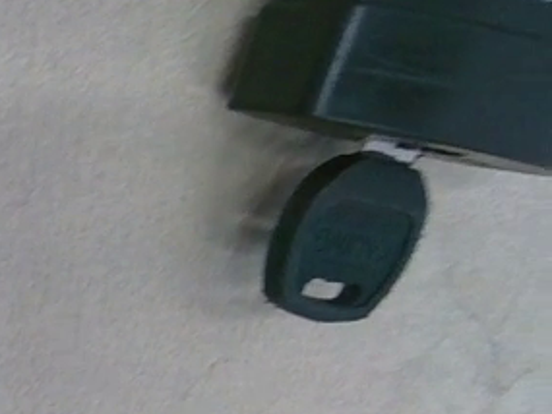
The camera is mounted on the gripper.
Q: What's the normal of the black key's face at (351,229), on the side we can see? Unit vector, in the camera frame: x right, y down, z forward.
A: [0.64, 0.26, -0.72]
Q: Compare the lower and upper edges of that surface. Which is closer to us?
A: Upper
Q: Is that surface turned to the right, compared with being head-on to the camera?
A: Yes
